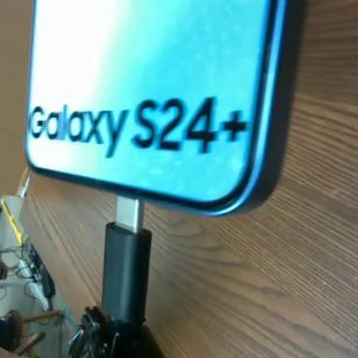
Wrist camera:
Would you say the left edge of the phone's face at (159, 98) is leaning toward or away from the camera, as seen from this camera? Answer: away
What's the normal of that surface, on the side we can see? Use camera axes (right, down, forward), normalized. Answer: (-0.66, -0.04, -0.75)
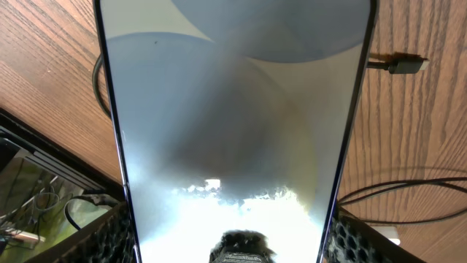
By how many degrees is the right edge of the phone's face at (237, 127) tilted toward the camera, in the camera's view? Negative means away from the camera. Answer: 0
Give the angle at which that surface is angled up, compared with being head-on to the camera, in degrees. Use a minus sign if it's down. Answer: -21
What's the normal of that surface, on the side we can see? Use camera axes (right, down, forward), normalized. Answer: (-0.02, 0.38, -0.93)
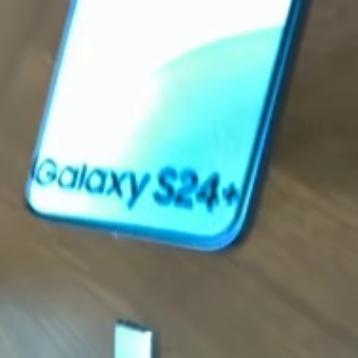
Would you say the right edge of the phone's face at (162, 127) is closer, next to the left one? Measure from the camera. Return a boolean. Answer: true
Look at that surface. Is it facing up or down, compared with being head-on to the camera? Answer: up
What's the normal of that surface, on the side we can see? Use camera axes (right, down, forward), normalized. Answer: (-0.47, -0.32, -0.82)
